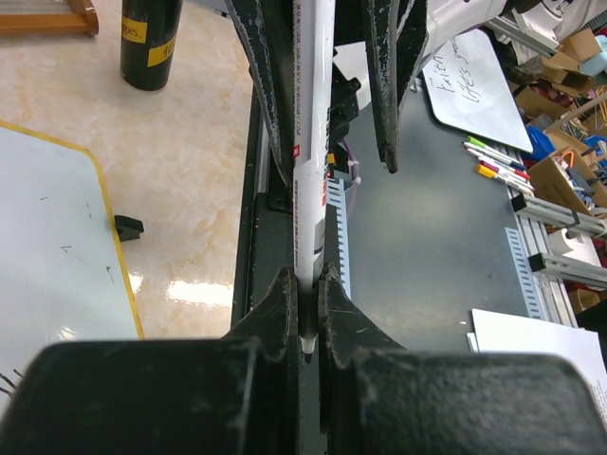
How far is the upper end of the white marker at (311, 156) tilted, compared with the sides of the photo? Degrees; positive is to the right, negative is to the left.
1
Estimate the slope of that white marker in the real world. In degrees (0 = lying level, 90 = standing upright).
46 degrees
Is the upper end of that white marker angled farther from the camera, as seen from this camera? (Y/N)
N
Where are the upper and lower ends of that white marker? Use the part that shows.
(313, 0) and (309, 293)
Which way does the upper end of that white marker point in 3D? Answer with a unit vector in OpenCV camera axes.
[0.01, -0.92, -0.40]
